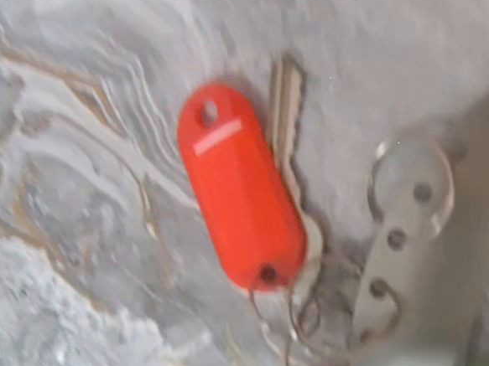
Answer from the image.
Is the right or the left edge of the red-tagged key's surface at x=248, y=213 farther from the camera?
Left
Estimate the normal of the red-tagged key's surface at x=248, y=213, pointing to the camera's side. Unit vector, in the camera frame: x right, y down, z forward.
[-0.30, -0.06, -0.95]
